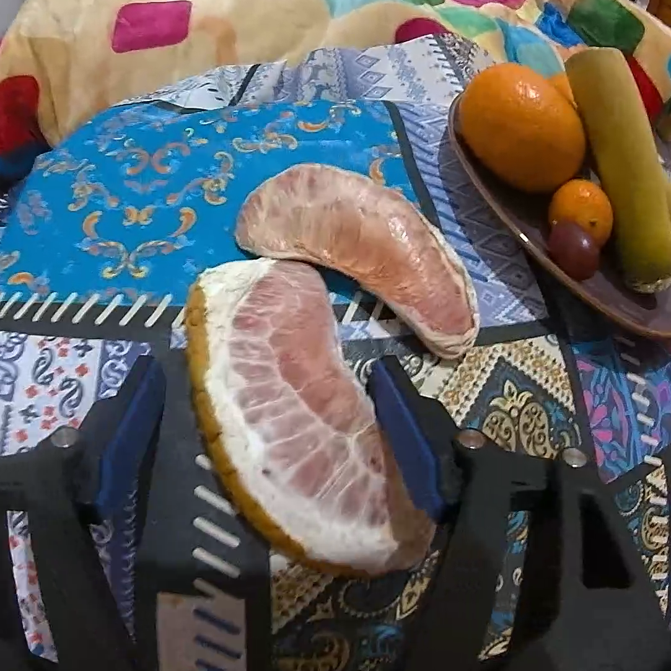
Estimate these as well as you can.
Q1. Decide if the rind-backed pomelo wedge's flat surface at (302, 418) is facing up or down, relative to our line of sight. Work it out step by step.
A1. Normal (right, down, forward): x=0.31, y=-0.51, z=-0.80
Result: up

